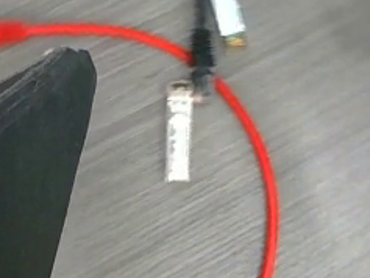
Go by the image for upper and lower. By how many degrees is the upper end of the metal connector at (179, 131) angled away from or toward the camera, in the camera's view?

toward the camera by 1 degree

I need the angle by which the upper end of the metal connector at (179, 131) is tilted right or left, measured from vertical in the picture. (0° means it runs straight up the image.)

right by 3 degrees

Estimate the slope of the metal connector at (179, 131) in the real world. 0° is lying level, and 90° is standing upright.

3 degrees

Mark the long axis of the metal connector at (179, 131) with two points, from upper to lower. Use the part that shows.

(181, 81) and (176, 181)

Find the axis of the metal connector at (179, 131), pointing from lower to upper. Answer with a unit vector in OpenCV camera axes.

x=0.03, y=-1.00, z=-0.02

